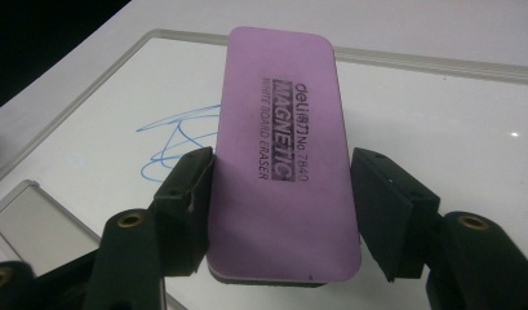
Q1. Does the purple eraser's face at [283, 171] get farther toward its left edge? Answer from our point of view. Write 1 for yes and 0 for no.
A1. 0

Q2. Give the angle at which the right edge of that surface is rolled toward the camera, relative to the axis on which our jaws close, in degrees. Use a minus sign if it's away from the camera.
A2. -2

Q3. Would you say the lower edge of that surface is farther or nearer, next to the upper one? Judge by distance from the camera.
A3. nearer

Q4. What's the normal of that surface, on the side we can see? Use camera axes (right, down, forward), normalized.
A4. x=0.08, y=-0.41, z=-0.91

